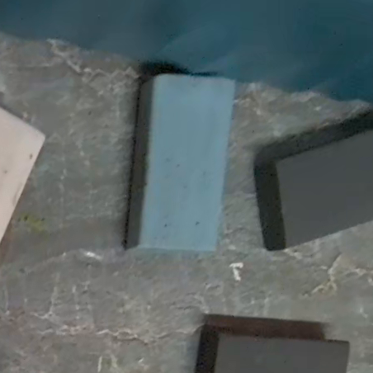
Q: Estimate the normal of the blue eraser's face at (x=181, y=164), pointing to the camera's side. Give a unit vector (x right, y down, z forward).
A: (0.50, -0.17, -0.85)
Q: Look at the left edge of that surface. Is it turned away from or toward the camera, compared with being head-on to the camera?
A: Toward.
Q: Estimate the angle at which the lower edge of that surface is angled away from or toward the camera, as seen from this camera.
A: 13° toward.
